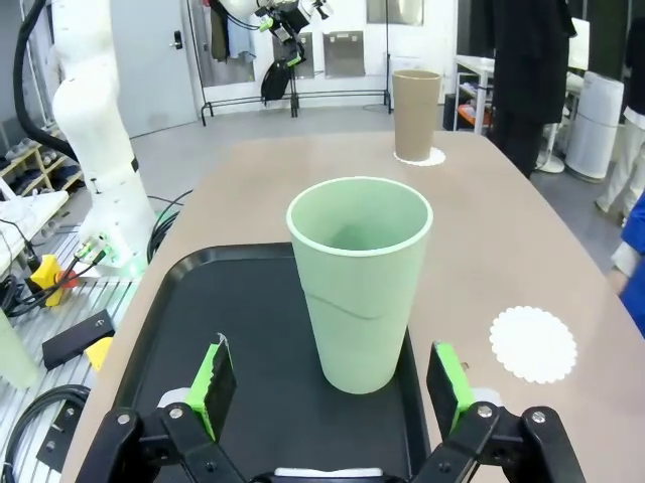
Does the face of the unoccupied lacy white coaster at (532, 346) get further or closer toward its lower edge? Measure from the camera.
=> Closer.
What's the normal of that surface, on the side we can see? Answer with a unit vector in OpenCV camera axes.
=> x=-0.06, y=-0.80, z=-0.59
